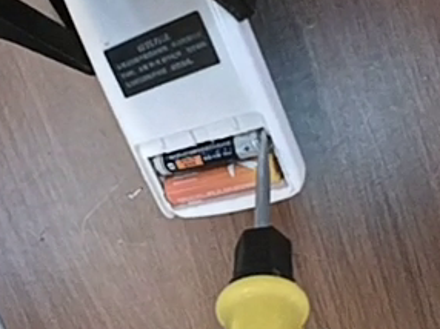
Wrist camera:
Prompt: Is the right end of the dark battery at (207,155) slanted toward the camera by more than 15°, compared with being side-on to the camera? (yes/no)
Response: yes

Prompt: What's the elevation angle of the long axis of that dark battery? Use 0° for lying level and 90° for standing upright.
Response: 17°

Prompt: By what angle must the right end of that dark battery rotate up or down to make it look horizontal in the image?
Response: turn it down by 12°

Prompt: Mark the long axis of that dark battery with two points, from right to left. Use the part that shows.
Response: (262,143) and (152,166)

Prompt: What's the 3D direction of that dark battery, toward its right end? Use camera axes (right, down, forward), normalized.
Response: (0.90, -0.19, -0.38)

